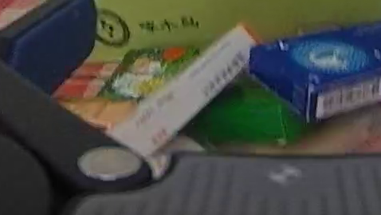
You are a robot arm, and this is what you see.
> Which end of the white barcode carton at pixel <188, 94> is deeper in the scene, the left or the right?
right
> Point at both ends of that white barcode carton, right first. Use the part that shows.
<252, 34> and <124, 151>
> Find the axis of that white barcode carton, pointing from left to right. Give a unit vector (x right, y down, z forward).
(0.60, -0.58, 0.55)
